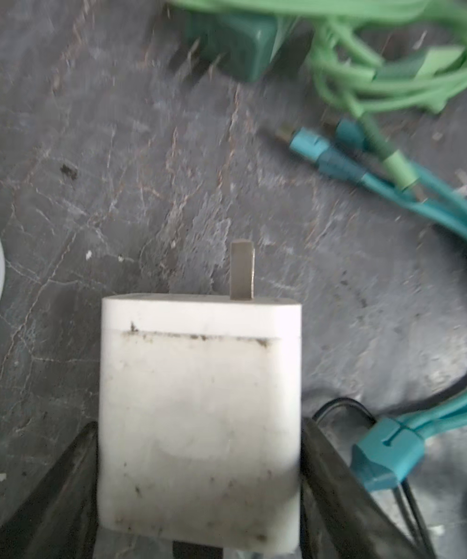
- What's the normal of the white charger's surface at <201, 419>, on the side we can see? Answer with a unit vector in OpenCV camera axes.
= [-0.02, -0.01, -1.00]
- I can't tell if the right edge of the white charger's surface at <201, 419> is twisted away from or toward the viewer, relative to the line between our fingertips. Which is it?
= Toward
